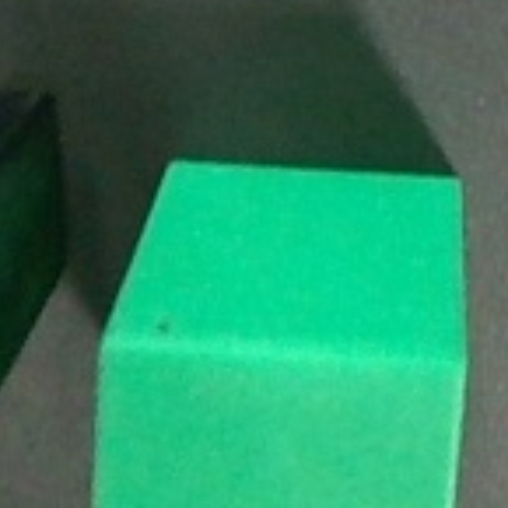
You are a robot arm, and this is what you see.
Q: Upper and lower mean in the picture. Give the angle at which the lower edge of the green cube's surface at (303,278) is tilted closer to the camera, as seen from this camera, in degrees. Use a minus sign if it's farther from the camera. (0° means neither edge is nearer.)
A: 49
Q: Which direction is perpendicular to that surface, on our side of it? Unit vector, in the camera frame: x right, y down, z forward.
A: x=0.01, y=-0.76, z=-0.64
